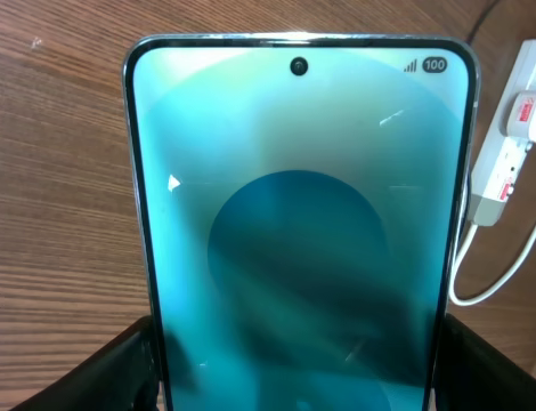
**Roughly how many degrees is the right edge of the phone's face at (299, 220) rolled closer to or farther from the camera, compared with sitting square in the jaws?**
closer by 2°

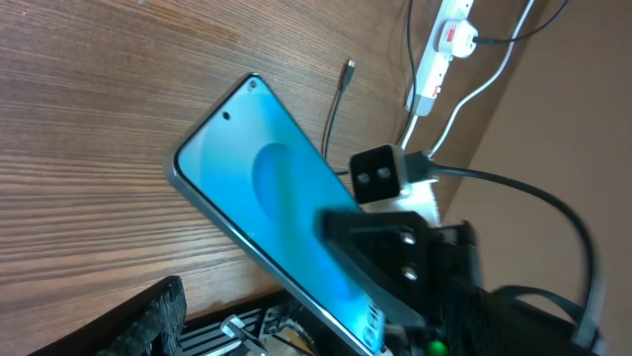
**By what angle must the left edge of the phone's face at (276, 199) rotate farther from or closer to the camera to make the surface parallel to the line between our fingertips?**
turn it farther from the camera by 49°

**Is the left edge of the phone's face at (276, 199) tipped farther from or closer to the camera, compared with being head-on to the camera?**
closer

